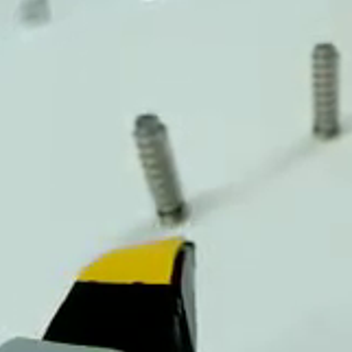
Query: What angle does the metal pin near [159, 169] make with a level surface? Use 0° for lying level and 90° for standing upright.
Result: 89 degrees
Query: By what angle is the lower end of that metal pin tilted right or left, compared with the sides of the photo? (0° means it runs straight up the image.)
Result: 16 degrees right
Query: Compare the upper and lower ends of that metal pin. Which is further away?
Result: lower
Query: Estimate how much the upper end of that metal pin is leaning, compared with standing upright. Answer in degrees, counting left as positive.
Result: 0
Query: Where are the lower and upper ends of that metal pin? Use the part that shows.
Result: [176, 223] and [144, 114]
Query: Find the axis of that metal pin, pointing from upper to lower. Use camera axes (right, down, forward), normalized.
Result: (0.19, 0.75, 0.64)
